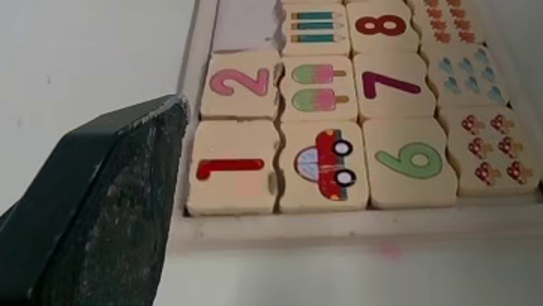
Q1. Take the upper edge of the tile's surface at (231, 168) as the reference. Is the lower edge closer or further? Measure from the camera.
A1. Closer

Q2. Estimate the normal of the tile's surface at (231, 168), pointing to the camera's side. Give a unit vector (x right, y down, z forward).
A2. x=-0.05, y=-0.63, z=-0.77

